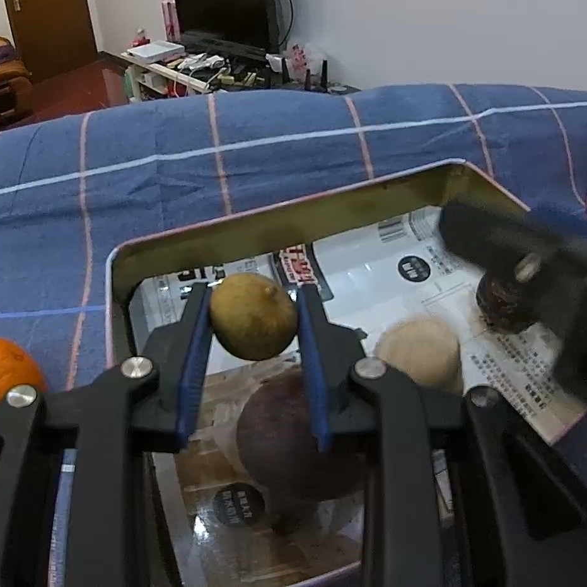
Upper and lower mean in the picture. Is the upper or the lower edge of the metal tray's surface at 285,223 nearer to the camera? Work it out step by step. Normal (right, down, forward): x=0.36, y=0.77, z=-0.52
Result: Upper.
